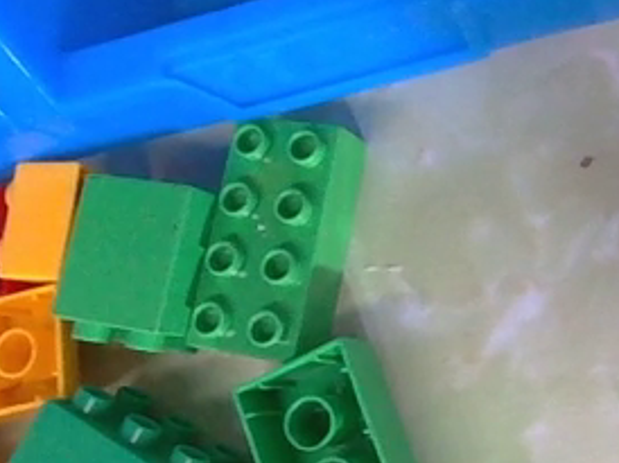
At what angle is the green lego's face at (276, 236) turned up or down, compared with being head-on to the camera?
11 deg up
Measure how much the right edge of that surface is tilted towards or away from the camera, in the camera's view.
26 deg towards
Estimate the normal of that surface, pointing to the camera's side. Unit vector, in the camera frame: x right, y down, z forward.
x=-0.41, y=-0.17, z=-0.90
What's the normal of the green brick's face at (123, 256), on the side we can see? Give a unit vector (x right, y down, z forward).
x=-0.42, y=-0.16, z=-0.89
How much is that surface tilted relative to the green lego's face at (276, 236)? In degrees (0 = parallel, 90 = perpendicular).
1 deg
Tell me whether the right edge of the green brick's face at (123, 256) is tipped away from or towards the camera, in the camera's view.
towards
